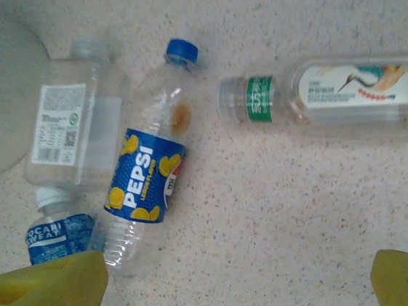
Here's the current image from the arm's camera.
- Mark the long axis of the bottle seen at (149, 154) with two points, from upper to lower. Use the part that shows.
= (185, 41) and (112, 274)
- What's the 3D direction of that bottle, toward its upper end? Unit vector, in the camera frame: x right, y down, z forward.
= x=0.28, y=-0.95, z=0.11
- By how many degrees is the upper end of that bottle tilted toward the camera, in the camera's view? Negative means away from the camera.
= -3
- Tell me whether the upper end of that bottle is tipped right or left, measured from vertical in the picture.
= Right
